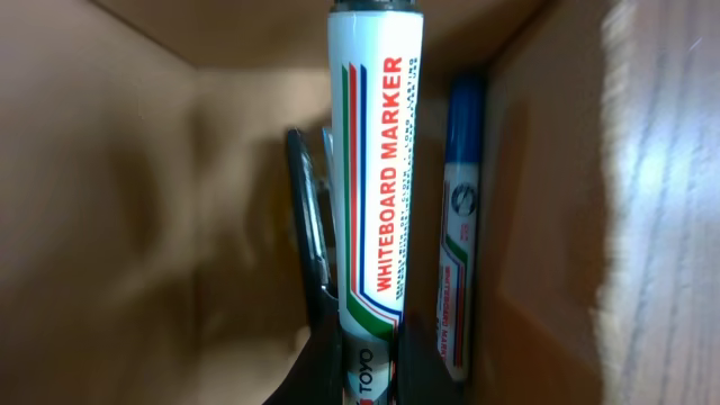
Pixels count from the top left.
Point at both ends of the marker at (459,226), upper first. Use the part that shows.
(468,76) and (449,380)
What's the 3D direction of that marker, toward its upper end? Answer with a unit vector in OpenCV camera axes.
[0.04, -1.00, -0.09]
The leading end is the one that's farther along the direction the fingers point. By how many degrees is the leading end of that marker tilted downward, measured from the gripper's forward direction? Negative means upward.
-69
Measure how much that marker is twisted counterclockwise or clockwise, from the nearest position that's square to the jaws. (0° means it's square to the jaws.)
CW by 2 deg
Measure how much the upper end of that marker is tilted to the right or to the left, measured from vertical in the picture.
Right by 4 deg
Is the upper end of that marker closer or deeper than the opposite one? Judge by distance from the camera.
Closer
